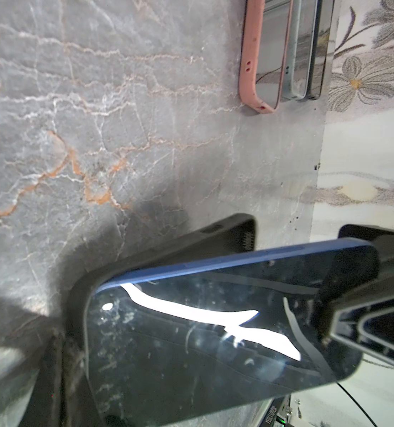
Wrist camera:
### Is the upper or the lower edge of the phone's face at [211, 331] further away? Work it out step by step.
Normal (right, down, forward): [0.67, 0.15, -0.73]
Result: lower

